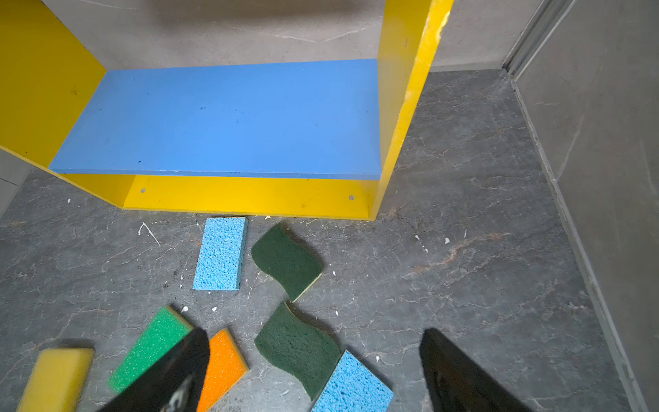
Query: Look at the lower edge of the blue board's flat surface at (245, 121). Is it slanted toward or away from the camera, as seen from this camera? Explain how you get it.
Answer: Normal (right, down, forward): (-0.05, -0.41, -0.91)
Result: toward
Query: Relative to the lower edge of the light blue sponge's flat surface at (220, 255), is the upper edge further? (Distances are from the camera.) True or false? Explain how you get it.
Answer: Normal (right, down, forward): (-0.05, -0.42, -0.91)
Result: true
